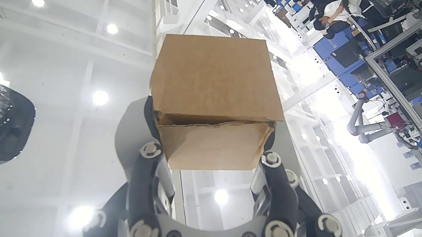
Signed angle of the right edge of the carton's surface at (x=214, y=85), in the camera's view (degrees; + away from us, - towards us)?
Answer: 4
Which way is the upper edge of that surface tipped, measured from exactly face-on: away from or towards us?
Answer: Away from us
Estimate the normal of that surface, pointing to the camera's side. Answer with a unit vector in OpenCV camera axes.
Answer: x=0.04, y=-0.53, z=-0.85
